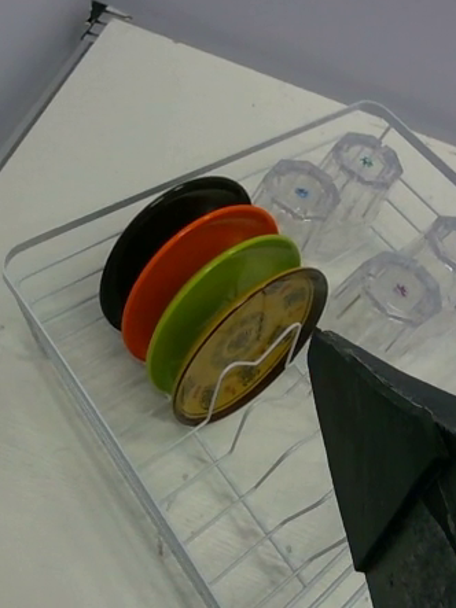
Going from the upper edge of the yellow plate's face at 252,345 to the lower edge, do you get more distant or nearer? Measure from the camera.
More distant
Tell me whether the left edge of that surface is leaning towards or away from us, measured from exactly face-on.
Towards
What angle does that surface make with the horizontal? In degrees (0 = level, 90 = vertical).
74°
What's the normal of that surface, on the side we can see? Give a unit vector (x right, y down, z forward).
(0.63, 0.60, -0.50)
